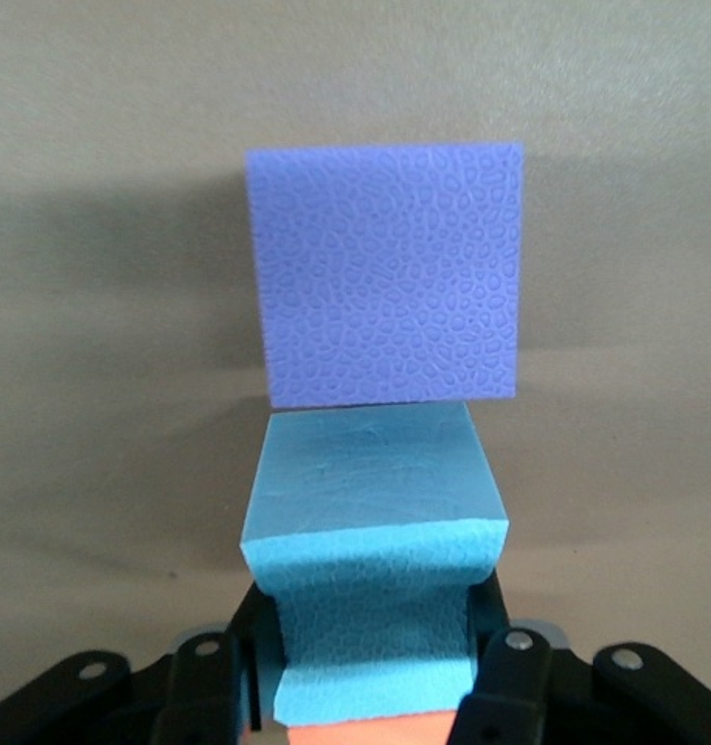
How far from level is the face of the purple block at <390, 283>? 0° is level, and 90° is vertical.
1°.
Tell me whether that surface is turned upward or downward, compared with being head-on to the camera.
Downward.
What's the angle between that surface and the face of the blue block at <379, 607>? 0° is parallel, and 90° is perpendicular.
3°.
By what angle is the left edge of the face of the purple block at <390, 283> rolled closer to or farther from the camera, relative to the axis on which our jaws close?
3° closer to the camera.
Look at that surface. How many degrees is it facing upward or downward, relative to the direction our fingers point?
13° downward.
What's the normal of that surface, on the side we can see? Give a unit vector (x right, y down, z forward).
(-0.04, 0.33, -0.94)
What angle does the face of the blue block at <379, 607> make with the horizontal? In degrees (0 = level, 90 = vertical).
3°.
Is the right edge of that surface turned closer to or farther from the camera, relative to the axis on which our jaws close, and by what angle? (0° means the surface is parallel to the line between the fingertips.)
3° farther from the camera.
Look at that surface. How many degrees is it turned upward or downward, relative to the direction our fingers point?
16° downward.
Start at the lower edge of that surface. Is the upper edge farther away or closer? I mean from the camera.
Closer.
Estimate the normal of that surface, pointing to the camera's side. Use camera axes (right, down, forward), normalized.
(-0.02, 0.37, -0.93)
